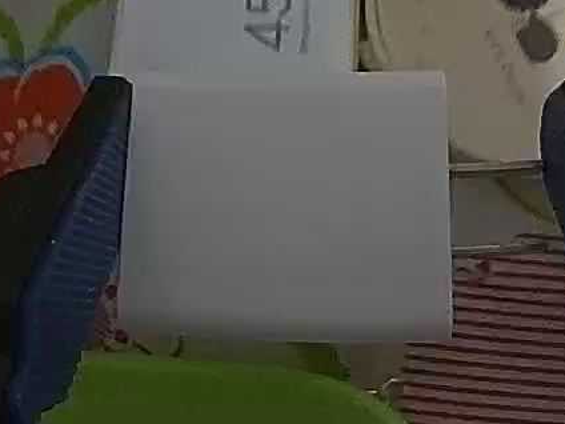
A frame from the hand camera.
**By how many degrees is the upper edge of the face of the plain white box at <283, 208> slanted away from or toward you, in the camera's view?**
away by 6 deg

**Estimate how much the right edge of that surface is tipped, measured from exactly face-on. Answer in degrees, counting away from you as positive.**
-6

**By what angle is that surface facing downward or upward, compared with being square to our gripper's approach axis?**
up by 44 deg

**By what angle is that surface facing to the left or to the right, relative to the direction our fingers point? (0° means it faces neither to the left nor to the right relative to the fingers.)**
left by 3 deg

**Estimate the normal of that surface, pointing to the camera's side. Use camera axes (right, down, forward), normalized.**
x=-0.10, y=-0.11, z=-0.99

